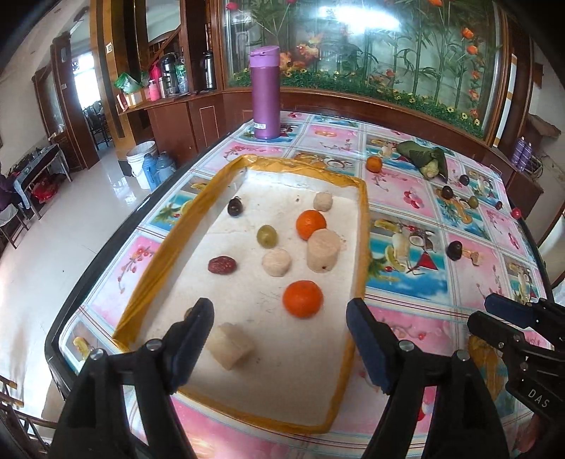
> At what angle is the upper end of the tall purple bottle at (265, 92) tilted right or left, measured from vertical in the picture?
Left by 2 degrees
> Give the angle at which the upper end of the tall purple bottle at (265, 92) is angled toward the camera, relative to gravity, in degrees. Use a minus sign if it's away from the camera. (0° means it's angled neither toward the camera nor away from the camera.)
-1
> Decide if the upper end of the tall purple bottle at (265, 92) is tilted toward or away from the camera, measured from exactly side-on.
Toward the camera
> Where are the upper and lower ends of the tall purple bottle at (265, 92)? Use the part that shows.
(264, 46) and (267, 139)
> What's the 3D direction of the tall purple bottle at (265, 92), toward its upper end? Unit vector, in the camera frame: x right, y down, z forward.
(-0.01, -0.70, -0.72)
